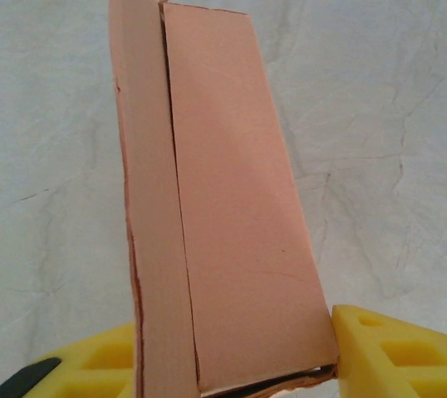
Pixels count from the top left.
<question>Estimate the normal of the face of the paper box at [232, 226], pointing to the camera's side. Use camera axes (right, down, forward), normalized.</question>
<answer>(0.15, -0.48, -0.86)</answer>
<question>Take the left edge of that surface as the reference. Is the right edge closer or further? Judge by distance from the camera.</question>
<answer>Further.</answer>
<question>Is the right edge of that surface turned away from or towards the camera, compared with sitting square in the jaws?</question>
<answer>Away.</answer>
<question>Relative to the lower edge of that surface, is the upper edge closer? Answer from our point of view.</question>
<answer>No.</answer>
